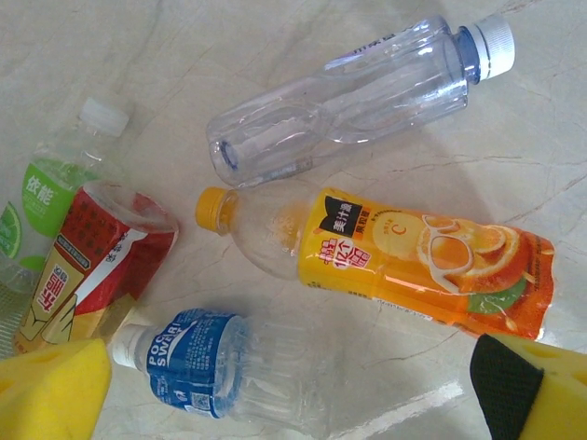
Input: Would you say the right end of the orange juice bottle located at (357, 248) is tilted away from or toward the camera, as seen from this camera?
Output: Toward the camera.
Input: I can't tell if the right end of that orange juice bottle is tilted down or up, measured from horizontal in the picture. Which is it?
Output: Down.
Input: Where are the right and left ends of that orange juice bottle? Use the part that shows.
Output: (550, 304) and (197, 201)
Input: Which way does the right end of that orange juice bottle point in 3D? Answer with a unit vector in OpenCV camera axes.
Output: (0.91, 0.26, -0.33)
